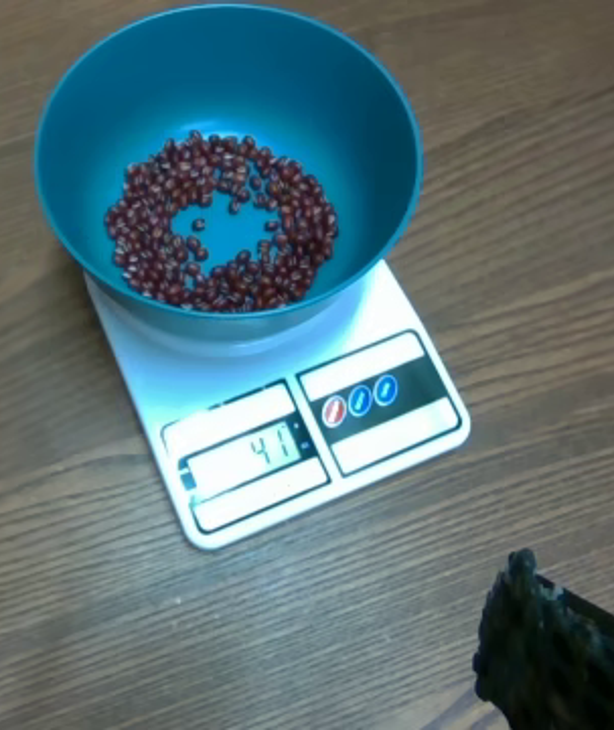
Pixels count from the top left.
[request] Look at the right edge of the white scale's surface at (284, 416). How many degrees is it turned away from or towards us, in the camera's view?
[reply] 9 deg away
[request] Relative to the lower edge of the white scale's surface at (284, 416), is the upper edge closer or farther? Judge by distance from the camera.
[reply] farther
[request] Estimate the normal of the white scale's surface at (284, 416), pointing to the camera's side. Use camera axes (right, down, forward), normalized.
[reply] x=0.19, y=-0.28, z=-0.94
